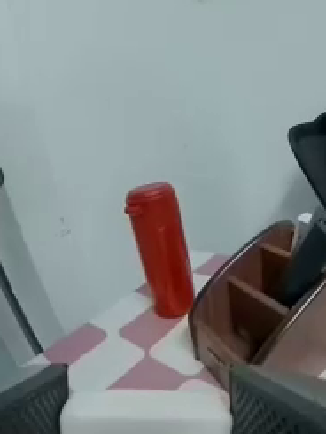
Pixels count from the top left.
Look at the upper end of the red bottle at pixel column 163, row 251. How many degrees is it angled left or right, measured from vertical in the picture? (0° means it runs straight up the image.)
13 degrees left.
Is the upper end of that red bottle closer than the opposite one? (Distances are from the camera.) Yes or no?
Yes.
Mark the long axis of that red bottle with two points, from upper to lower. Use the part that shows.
column 147, row 184 and column 178, row 318
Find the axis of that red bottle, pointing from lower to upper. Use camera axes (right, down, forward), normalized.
x=-0.21, y=-0.94, z=-0.27
